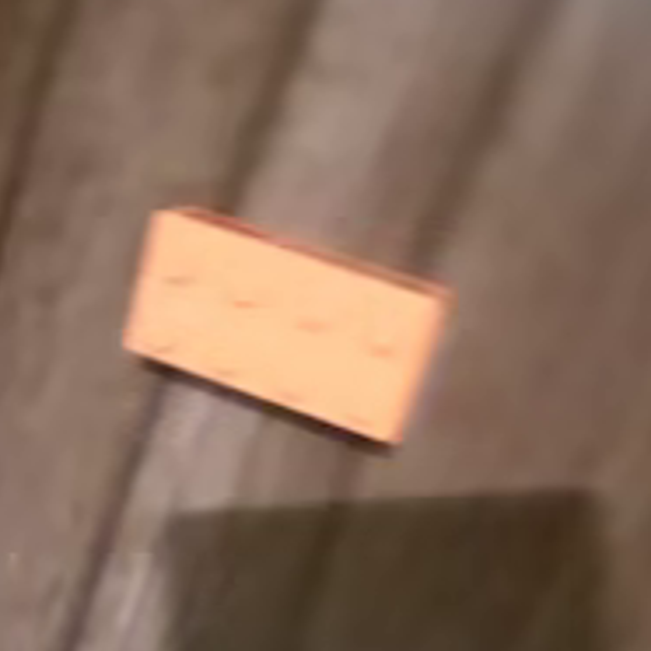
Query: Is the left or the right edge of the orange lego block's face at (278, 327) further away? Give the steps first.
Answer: Normal (right, down, forward): (-0.26, 0.05, -0.97)
Result: Left.
